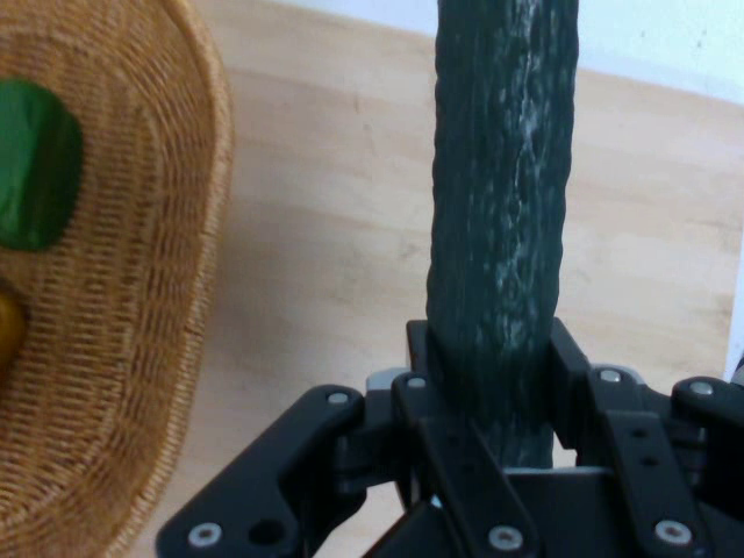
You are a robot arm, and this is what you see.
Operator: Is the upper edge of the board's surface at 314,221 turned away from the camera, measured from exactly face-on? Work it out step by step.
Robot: Normal (right, down, forward): x=0.06, y=-0.14, z=-0.99
Result: Yes
